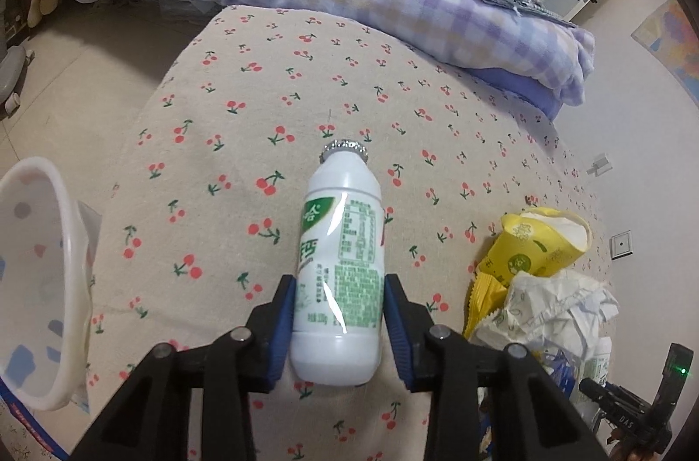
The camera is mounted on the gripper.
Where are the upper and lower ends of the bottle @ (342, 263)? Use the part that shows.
(345, 139) and (339, 385)

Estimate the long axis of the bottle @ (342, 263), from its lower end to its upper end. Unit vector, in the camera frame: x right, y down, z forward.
(0.01, -0.93, 0.36)

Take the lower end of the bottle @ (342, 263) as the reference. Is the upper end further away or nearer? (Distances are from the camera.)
further away

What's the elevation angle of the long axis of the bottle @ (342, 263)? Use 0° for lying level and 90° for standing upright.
2 degrees

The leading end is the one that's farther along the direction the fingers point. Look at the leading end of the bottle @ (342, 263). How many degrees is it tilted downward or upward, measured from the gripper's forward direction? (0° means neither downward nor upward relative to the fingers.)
up by 51 degrees

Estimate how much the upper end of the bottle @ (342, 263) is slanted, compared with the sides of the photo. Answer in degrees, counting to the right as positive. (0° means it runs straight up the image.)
2

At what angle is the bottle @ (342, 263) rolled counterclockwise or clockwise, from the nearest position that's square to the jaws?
CW by 2 degrees

